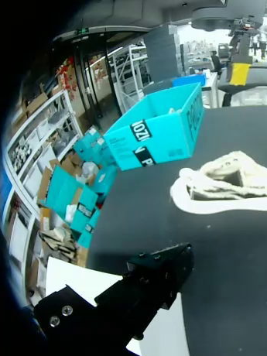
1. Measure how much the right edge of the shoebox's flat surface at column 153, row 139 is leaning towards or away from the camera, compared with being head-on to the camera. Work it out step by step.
Normal (right, down, forward): x=-0.33, y=0.71, z=-0.63
Result: towards by 20 degrees
